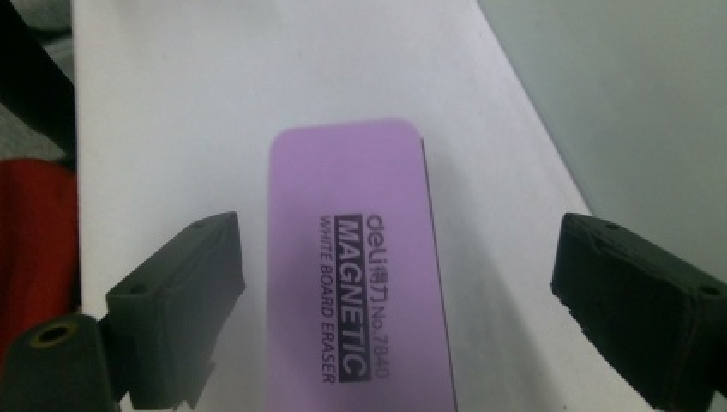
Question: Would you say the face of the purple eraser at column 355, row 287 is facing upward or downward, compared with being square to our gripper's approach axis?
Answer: Up.

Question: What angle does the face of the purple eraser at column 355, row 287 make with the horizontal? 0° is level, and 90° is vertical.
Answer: 1°.

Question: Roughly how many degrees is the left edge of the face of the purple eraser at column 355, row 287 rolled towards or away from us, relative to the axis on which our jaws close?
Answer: Away by 4°.

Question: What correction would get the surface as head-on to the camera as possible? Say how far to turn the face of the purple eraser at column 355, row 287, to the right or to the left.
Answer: Turn it right by 4°.

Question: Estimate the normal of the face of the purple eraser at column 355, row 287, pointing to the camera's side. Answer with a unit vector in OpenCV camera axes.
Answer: [-0.06, -0.34, -0.94]

